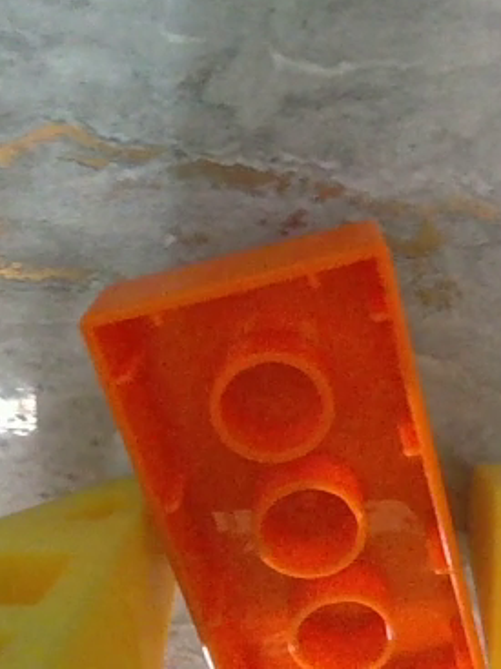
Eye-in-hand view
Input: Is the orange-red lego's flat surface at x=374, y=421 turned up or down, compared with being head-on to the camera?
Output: Down.
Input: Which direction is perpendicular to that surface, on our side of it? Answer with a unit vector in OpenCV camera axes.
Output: [-0.08, 0.44, -0.89]
